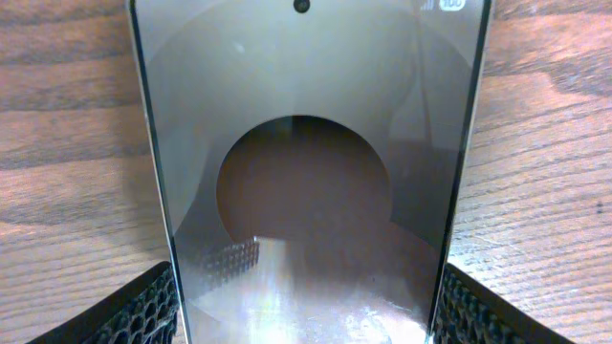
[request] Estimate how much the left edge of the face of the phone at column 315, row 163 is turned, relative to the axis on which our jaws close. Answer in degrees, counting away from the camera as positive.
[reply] -1
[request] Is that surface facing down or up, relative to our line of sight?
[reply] Down
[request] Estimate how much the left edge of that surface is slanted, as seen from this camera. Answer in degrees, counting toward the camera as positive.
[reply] 2
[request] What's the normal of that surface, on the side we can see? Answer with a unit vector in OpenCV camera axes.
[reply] (0.00, 0.27, -0.96)
